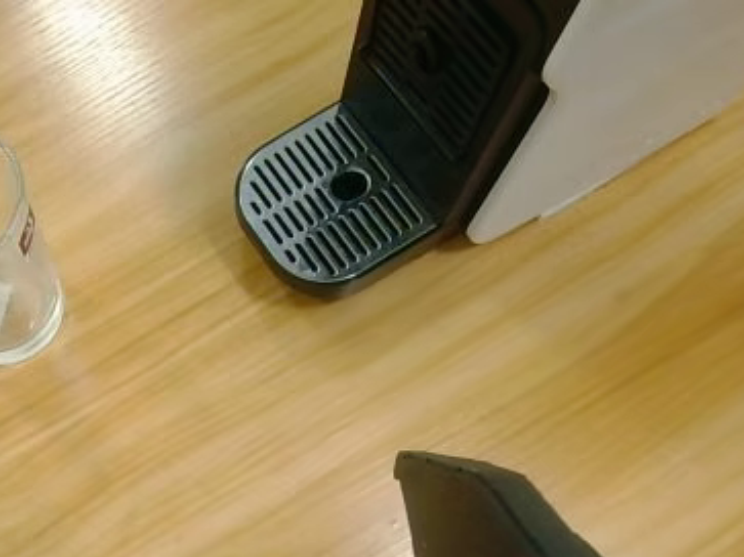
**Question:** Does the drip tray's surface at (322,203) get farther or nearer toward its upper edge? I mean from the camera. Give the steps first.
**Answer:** Normal (right, down, forward): (0.22, -0.50, -0.83)
Result: Farther

